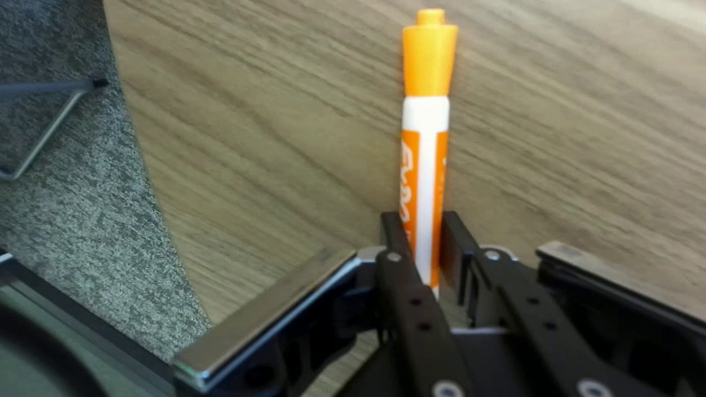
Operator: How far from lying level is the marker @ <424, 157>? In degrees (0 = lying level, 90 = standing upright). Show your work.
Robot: Ends: upper <427, 9>; lower <421, 295>
Axis, lower to upper (right, down, forward): [-0.02, -0.97, -0.25]
Up: [-0.23, 0.28, -0.93]
Result: 2 degrees
